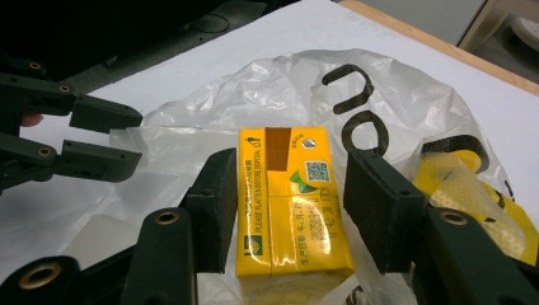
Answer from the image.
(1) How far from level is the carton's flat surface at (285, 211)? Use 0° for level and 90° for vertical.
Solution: 3°.
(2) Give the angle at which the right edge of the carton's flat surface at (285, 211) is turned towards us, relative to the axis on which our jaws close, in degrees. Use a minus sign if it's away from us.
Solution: 1
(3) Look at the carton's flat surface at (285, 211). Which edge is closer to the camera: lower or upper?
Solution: Lower.
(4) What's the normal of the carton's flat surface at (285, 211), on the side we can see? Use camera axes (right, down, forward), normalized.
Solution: (0.00, -0.57, -0.82)
